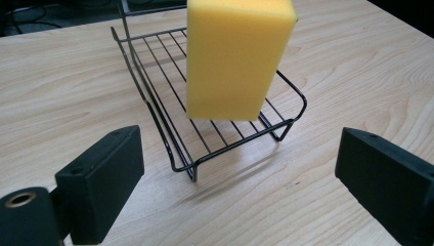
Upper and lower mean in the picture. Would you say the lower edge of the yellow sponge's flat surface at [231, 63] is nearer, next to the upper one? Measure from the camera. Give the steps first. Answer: Normal (right, down, forward): [0.03, 0.78, -0.62]
Result: no
